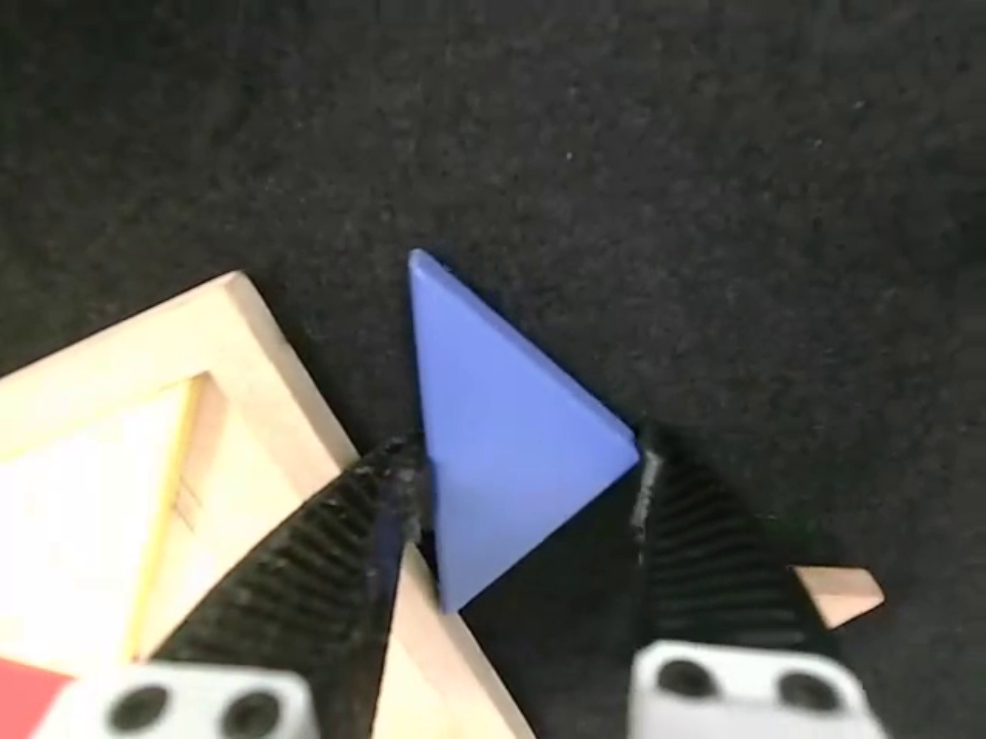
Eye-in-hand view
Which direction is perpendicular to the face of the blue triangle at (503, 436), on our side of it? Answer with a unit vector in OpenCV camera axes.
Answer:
[0.01, 0.41, -0.91]
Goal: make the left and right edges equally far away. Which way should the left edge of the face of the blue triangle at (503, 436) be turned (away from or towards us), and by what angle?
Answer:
turn it 2 degrees away from us
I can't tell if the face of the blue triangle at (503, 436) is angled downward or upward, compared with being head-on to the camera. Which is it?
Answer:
down
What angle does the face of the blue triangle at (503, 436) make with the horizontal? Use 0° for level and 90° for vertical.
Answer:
3 degrees
